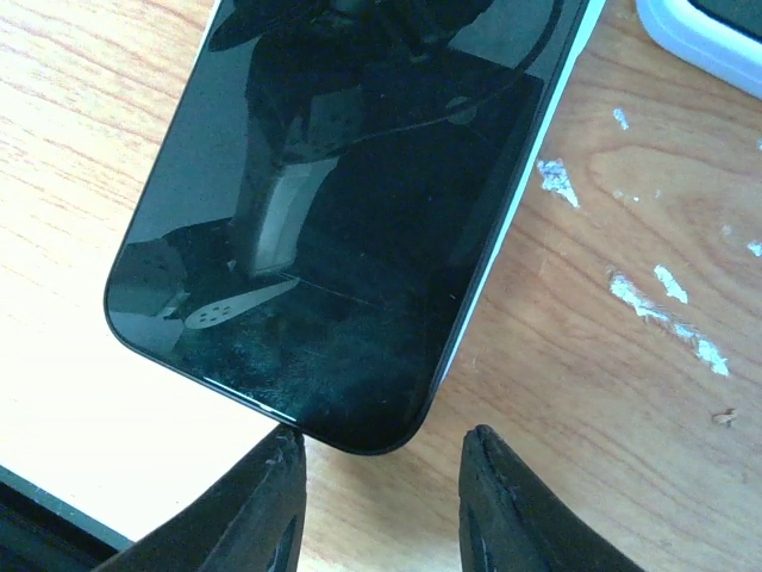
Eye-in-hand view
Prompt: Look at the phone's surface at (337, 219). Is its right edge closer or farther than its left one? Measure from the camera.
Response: Closer

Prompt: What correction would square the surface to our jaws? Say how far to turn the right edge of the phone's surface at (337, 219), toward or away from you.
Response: Turn it away from me by 6 deg

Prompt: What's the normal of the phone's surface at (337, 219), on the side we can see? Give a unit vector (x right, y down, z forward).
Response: [-0.12, -0.06, -0.99]

